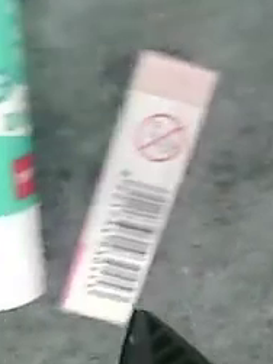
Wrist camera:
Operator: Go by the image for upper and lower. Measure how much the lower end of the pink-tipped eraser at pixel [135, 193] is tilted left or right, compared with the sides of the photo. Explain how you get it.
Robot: Ends: lower [93, 320]; upper [179, 59]
Result: 18° left
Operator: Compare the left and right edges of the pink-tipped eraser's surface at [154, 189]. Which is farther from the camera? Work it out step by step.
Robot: Normal (right, down, forward): x=0.24, y=0.12, z=-0.96
Result: the right edge
